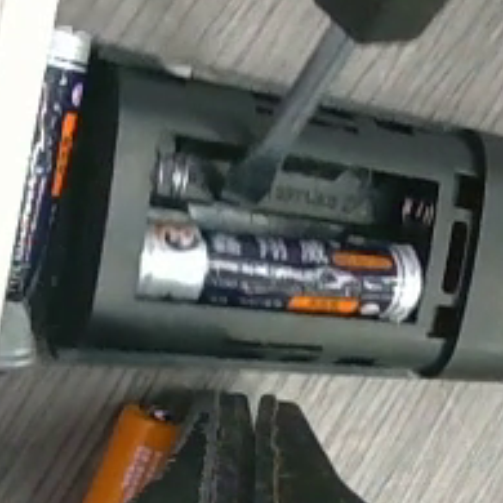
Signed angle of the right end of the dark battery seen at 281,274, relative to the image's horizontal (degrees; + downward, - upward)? 5
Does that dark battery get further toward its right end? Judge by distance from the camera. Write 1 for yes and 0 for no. 1
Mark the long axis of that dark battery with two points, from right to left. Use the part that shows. 422,287 and 140,261
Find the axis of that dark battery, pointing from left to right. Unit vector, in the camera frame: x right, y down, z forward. (0.85, 0.09, 0.51)
